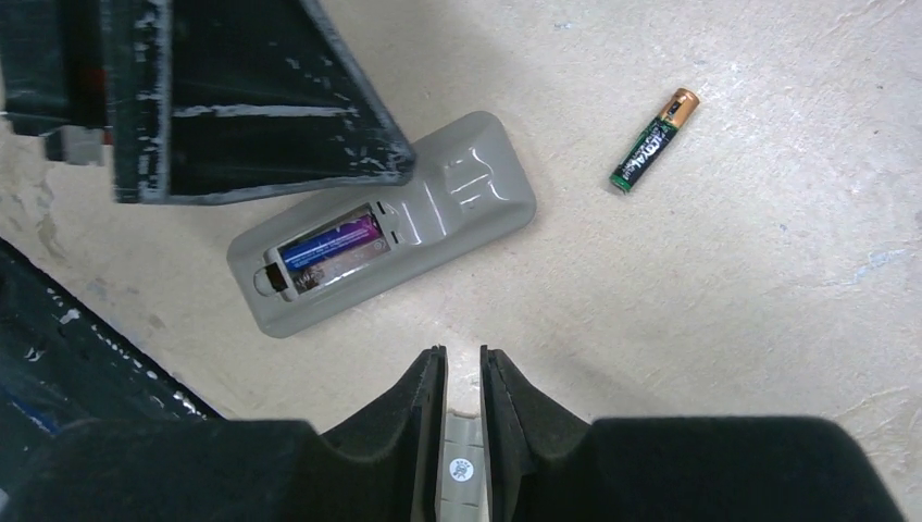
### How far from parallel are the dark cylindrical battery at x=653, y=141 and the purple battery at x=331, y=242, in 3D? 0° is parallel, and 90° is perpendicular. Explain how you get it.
Ends: upper x=691, y=92; lower x=617, y=187
Axis, lower to upper (right, down, forward): x=0.59, y=-0.79, z=-0.16
Other ends: right x=377, y=224; left x=283, y=262
Other axis, left to right: x=0.93, y=-0.34, z=-0.16
Result: 32°.

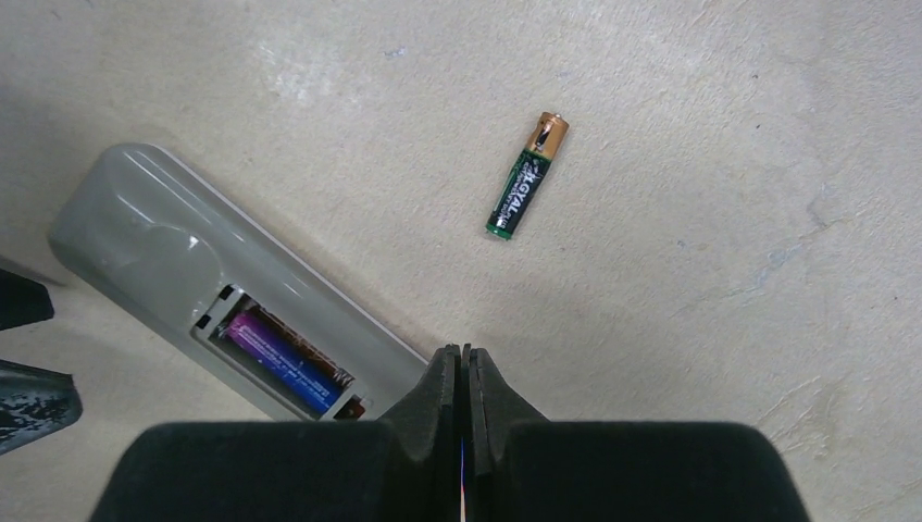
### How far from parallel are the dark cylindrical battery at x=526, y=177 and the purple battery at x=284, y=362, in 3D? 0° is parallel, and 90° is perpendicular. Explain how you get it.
Ends: upper x=559, y=115; lower x=495, y=234
Axis, lower to upper (right, down, forward): x=0.46, y=-0.87, z=-0.16
Other ends: right x=333, y=404; left x=232, y=319
Other axis, left to right: x=0.71, y=0.69, z=0.17
Result: 72°.

